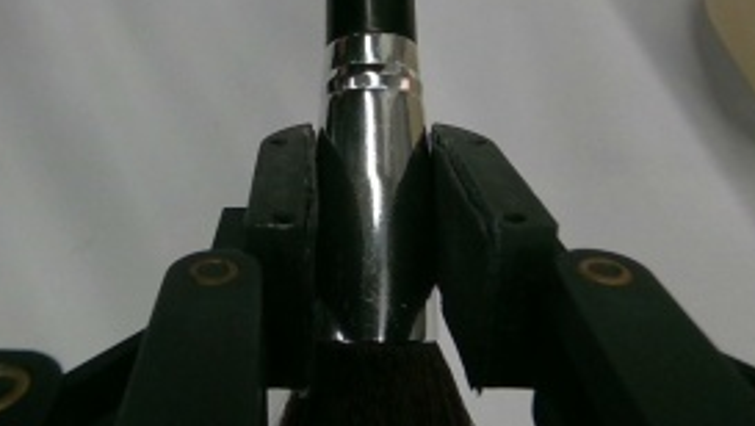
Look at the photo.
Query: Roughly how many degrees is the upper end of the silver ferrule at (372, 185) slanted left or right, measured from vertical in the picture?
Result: left by 1°
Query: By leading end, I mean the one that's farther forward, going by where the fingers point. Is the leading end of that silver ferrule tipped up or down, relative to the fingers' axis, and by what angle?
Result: up by 61°
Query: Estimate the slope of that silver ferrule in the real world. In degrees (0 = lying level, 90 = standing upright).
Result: 3°
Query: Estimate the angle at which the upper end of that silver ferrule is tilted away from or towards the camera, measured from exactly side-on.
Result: away by 7°
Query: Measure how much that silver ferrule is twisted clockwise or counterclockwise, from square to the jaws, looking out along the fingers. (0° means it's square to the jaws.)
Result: 0°
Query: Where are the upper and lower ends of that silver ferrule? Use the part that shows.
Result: (370, 34) and (375, 342)
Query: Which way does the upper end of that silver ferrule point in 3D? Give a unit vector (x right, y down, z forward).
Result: (-0.01, -1.00, 0.07)
